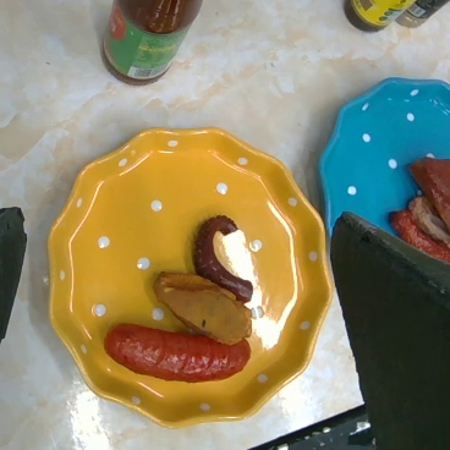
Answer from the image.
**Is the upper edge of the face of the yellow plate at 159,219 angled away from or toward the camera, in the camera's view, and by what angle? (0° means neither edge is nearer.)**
8 deg away from the camera

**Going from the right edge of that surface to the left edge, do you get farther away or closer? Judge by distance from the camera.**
Closer

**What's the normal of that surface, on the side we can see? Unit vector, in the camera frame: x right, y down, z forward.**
(0.31, -0.14, -0.94)

